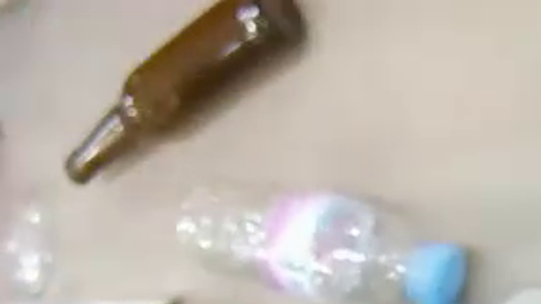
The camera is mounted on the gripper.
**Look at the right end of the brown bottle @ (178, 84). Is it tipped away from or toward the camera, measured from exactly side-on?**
toward

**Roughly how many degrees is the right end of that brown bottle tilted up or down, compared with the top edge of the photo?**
up by 36°

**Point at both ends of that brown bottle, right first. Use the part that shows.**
(298, 7) and (67, 173)

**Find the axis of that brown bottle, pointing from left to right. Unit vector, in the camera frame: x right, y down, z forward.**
[0.76, -0.39, -0.52]

